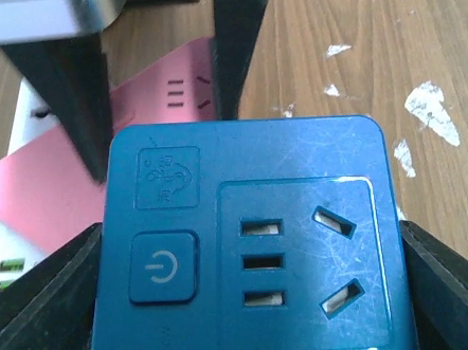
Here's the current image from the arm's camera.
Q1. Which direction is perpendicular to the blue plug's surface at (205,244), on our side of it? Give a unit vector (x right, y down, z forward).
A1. [-0.06, -0.23, -0.97]

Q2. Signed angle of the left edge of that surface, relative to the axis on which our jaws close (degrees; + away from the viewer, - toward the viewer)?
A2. 0

